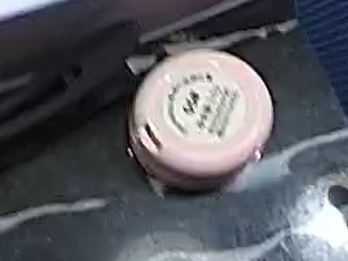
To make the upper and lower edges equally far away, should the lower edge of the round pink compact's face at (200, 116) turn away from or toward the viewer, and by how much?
Turn it 23° away from the viewer.
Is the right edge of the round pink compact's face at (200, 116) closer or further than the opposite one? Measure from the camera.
Further.
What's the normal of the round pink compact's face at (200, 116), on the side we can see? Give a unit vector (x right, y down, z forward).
(0.13, -0.37, -0.92)
